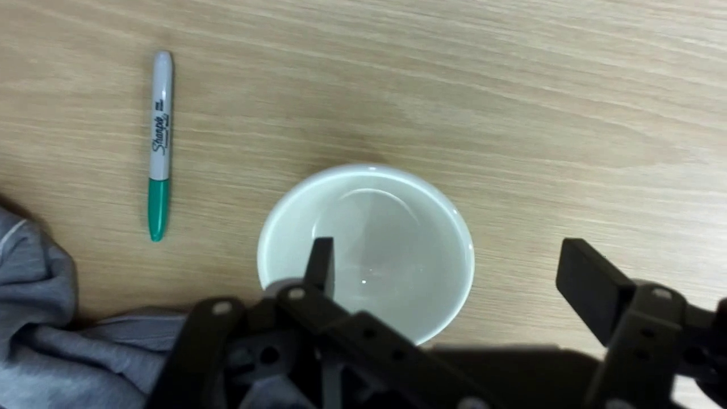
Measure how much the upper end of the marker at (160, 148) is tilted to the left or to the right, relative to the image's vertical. 2° to the right
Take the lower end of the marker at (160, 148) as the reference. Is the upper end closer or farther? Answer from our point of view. Closer
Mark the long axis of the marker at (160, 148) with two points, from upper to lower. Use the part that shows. (164, 51) and (156, 241)
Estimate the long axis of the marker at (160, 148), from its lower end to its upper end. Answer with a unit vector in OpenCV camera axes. (0.21, -0.91, -0.35)
